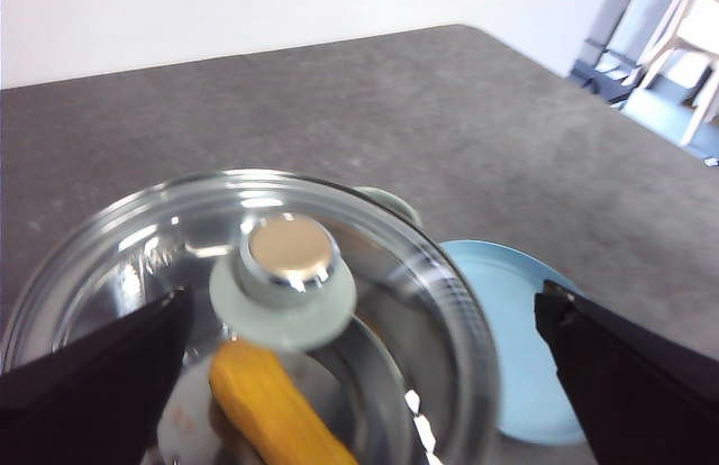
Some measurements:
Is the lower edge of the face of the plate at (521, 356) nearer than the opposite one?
yes
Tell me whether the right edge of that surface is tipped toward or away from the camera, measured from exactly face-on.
away from the camera
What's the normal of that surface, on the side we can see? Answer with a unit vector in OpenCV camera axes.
(0.18, -0.69, -0.70)
